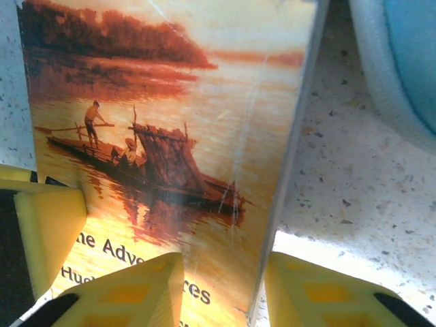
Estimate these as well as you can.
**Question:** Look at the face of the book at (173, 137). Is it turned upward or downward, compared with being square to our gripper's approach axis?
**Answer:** up

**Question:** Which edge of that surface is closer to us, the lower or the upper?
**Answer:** upper

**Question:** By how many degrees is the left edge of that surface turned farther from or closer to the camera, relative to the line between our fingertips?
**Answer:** farther by 23°

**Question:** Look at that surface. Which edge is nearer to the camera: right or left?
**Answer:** right

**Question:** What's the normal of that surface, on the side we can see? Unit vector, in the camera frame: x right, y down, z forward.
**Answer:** x=-0.40, y=0.27, z=-0.87

